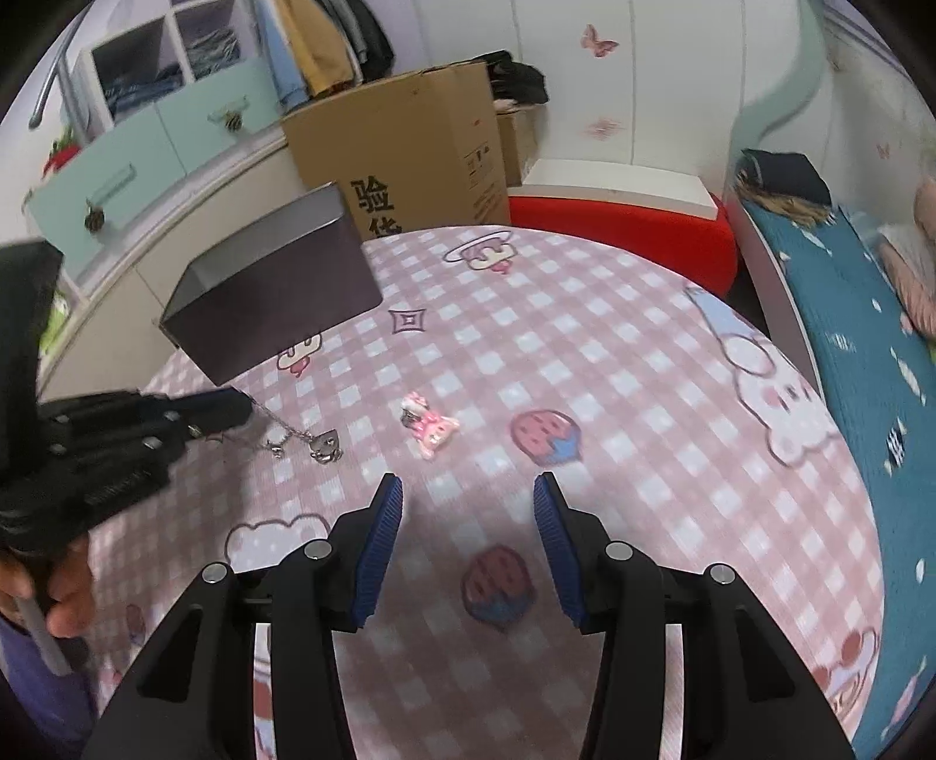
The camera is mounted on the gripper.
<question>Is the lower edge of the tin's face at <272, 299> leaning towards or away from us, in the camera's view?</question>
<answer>away</answer>
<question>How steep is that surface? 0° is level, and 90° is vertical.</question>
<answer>89 degrees</answer>
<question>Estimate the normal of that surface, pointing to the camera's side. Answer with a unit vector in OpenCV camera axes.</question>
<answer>x=0.37, y=0.68, z=-0.63</answer>
